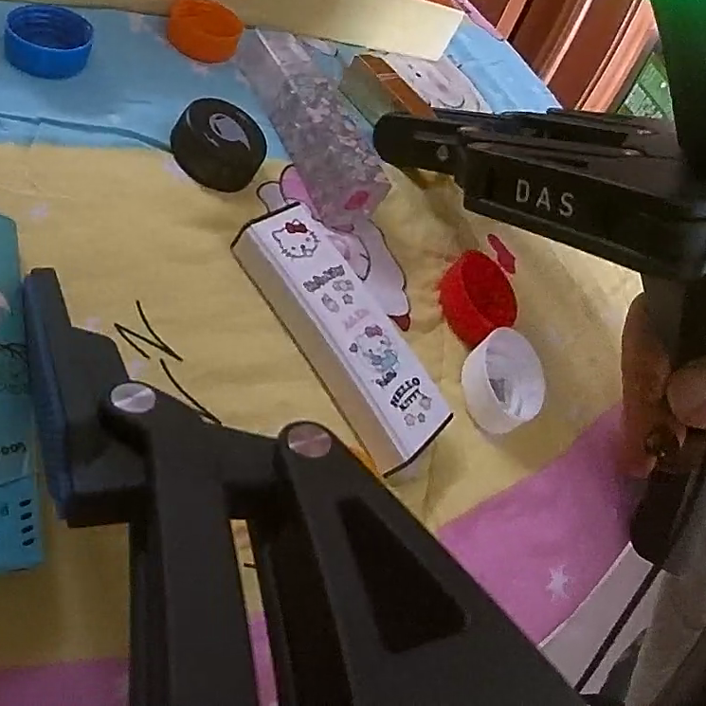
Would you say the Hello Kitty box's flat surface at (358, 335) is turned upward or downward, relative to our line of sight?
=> up
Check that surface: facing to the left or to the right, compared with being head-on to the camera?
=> right
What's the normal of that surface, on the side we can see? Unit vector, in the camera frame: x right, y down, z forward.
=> (0.56, -0.45, -0.70)
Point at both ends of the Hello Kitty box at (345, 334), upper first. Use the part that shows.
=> (262, 213) and (419, 458)
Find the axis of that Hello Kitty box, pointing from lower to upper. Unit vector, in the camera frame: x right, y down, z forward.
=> (-0.57, -0.82, 0.06)
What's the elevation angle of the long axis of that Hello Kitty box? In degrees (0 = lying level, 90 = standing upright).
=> 0 deg
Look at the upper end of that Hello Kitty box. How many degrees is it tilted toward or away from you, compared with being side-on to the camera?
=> away by 6 deg
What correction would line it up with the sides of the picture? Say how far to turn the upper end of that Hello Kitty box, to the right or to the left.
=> turn it right by 33 deg
